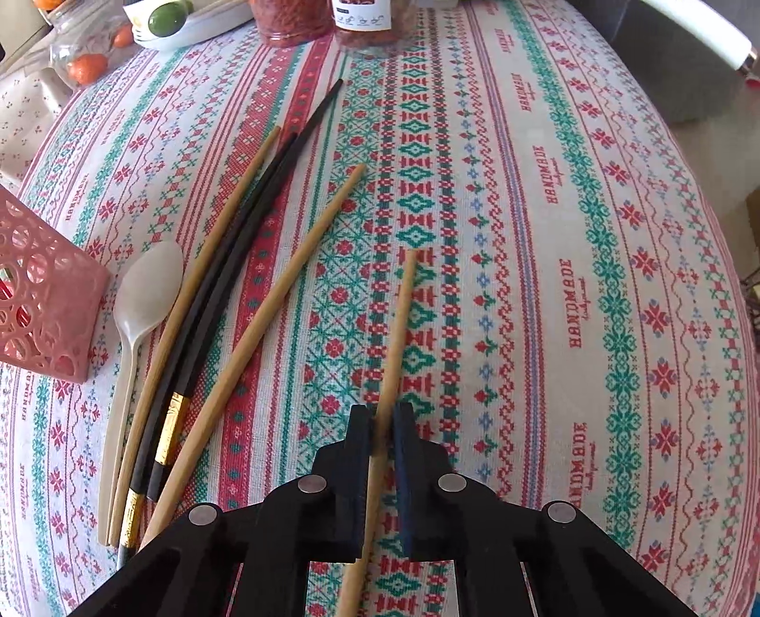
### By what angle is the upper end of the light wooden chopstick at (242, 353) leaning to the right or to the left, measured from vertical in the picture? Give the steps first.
Ends: upper (364, 165); lower (148, 552)
Result: 29° to the right.

